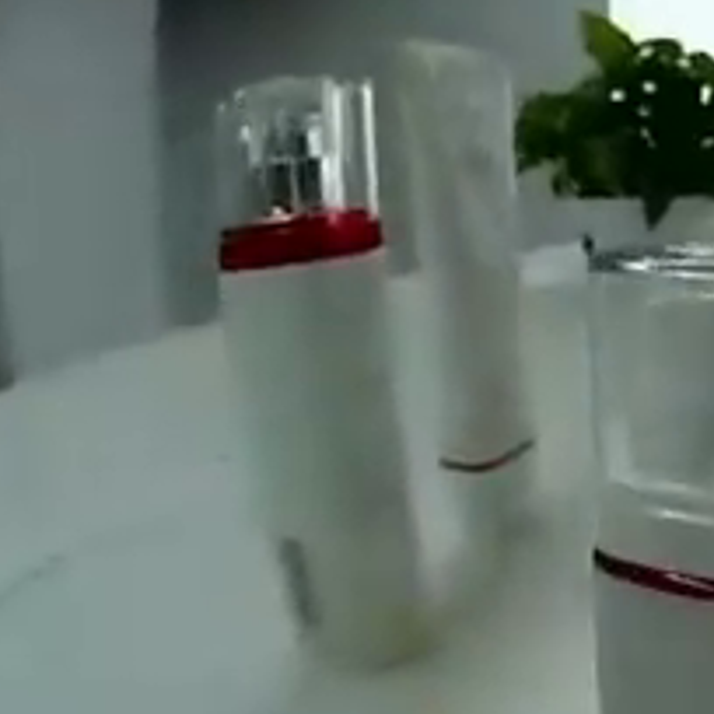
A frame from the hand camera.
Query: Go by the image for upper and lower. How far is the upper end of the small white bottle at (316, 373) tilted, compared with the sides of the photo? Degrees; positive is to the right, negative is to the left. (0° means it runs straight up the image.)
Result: -8
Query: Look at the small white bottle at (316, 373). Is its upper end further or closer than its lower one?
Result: closer
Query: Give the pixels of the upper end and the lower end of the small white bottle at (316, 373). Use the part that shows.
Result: (293, 77) and (371, 668)
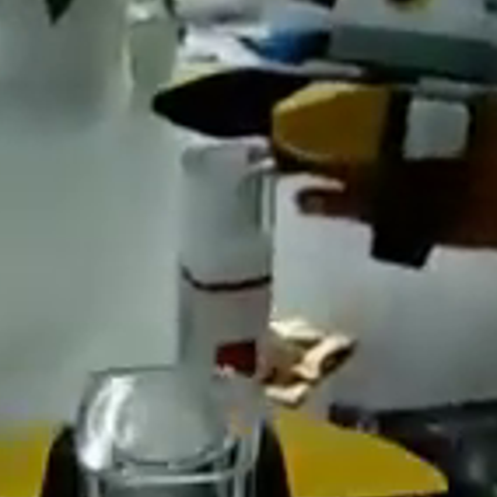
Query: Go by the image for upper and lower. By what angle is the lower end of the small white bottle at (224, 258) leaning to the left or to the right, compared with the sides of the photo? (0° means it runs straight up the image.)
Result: 0 degrees
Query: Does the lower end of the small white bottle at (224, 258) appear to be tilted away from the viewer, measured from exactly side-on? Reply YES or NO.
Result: YES
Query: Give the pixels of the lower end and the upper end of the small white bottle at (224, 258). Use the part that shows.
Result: (223, 375) and (224, 141)
